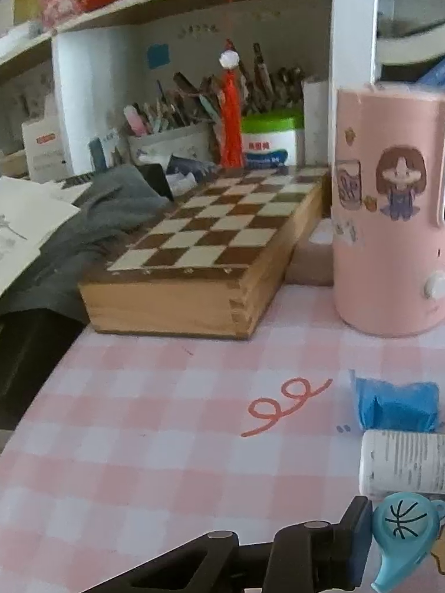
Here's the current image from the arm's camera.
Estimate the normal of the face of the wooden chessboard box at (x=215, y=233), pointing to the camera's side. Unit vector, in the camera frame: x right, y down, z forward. (-0.18, -0.85, -0.49)
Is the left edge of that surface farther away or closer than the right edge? farther away
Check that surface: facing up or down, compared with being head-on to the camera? up
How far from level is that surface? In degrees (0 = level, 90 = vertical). 1 degree
